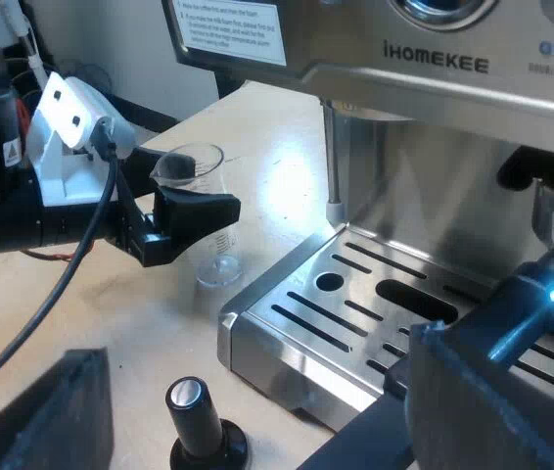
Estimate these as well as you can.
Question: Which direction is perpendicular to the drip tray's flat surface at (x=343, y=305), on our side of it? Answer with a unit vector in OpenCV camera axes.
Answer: x=-0.14, y=-0.78, z=-0.61

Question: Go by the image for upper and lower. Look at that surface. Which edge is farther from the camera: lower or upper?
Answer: The upper edge.

